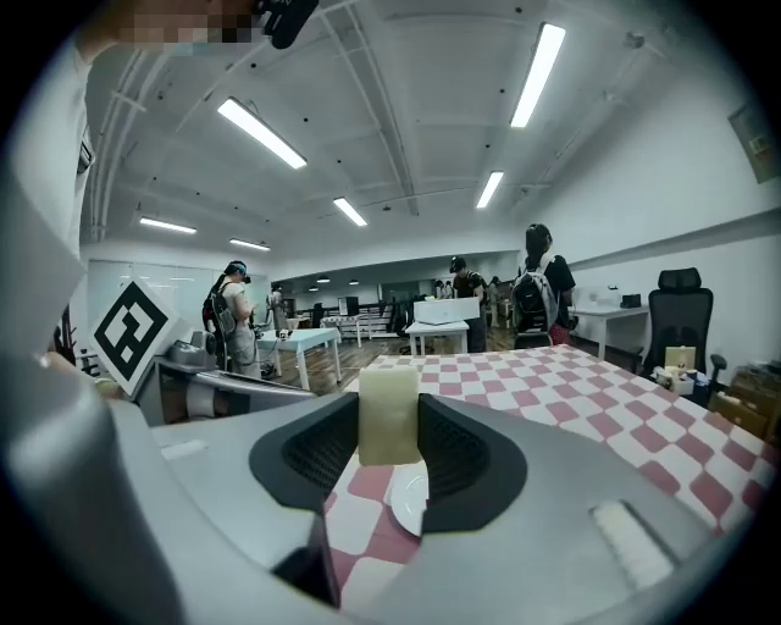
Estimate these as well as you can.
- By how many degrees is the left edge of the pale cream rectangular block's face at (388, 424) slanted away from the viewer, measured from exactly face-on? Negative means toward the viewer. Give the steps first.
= Normal (right, down, forward): x=0.13, y=-0.11, z=-0.99
Result: -8
